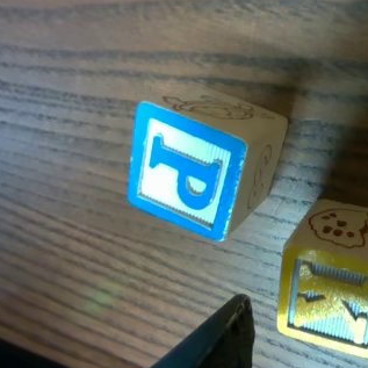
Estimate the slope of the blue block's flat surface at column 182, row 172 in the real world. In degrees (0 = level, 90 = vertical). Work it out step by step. Normal (right, down, forward): (-0.53, 0.33, -0.78)
Up: (-0.54, 0.33, -0.77)
Result: 1 degree
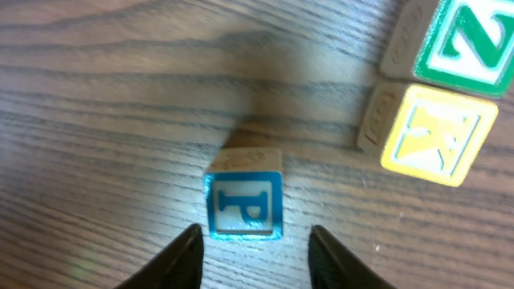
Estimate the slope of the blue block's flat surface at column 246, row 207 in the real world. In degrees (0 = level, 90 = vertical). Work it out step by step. Normal (right, down, forward): (-0.07, 0.11, -0.99)
Up: (-0.08, 0.27, -0.96)
Result: 10 degrees
